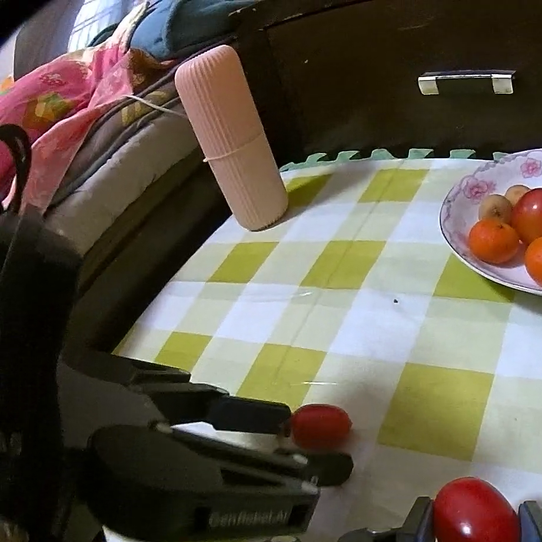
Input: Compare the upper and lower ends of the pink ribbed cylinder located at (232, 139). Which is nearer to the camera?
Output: the upper end
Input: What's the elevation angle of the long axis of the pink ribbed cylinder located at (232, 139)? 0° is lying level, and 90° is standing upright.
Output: 86 degrees
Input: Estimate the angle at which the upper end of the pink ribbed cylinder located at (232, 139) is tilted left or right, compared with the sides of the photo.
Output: left by 22 degrees
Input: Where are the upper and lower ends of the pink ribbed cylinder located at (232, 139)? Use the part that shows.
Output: (199, 54) and (269, 225)
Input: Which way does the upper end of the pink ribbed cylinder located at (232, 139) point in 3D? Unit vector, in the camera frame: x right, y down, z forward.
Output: (-0.40, -0.72, -0.56)
